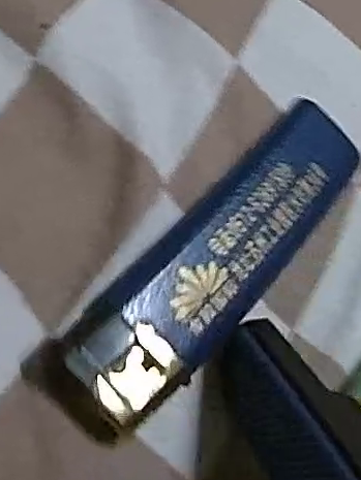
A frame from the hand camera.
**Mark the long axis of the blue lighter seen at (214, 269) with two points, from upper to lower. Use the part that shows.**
(334, 121) and (82, 405)

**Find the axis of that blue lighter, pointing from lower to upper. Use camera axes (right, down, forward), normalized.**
[0.62, -0.64, 0.46]

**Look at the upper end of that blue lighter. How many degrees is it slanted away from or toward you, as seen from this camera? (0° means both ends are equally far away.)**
31 deg away

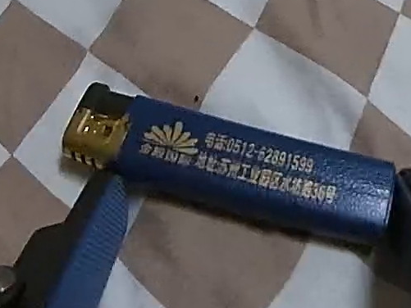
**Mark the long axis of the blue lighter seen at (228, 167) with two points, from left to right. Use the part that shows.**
(69, 115) and (389, 211)

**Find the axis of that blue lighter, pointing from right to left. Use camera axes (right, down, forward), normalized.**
[-0.93, -0.28, 0.22]

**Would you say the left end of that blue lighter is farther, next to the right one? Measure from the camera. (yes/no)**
yes

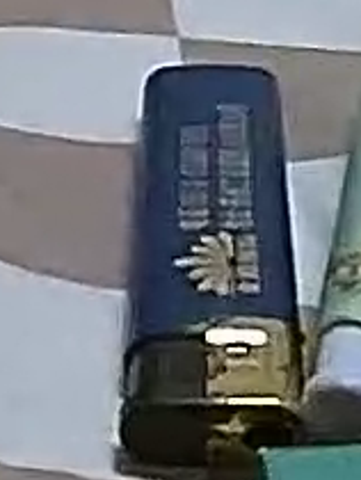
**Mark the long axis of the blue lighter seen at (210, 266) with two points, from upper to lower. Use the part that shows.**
(205, 66) and (213, 467)

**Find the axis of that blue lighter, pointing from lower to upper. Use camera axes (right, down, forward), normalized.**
[0.00, -0.61, 0.79]

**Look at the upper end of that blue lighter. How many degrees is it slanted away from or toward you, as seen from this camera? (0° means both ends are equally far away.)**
53 deg away

